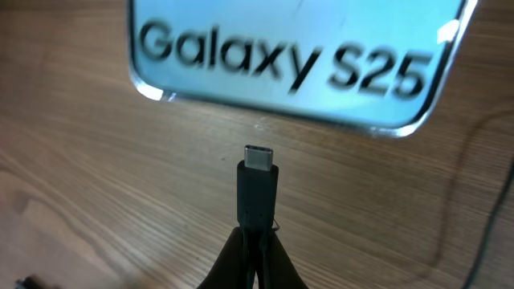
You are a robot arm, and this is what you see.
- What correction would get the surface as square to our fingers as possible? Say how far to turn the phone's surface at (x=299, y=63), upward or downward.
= turn it down by 7°
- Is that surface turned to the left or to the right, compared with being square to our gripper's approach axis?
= left
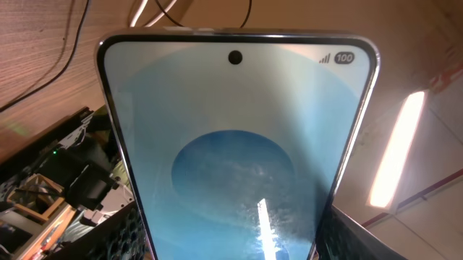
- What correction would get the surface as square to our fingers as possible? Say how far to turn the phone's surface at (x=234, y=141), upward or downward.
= turn it up by 2°
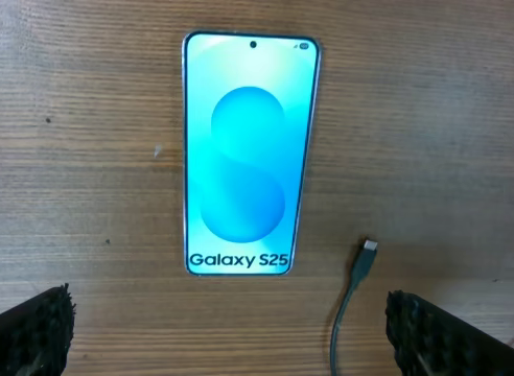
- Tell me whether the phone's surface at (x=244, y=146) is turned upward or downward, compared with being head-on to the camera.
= down
